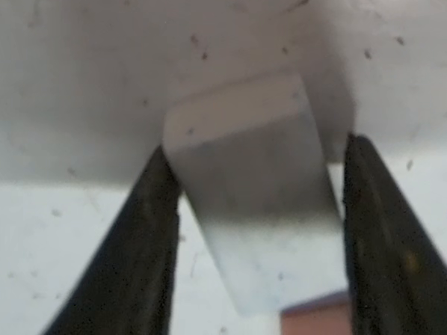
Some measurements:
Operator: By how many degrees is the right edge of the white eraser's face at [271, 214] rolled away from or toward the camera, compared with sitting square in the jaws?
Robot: 8° away from the camera
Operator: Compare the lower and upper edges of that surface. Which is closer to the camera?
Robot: the upper edge
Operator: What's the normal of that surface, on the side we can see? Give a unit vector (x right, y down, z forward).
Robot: [0.09, 0.74, -0.66]
